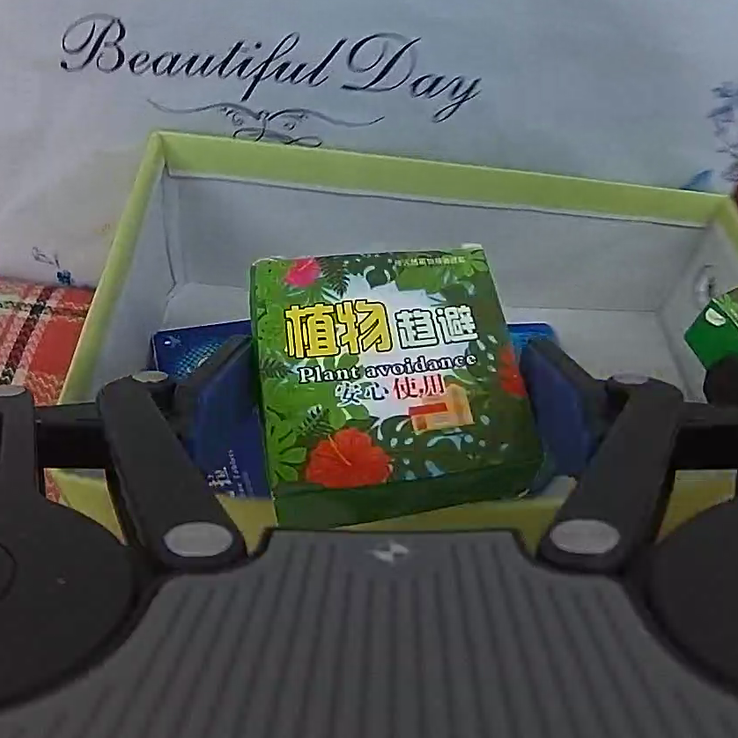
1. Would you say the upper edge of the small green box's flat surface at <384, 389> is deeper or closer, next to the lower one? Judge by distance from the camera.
deeper
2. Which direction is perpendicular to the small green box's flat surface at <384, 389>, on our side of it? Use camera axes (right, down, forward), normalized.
x=0.07, y=-0.43, z=-0.90
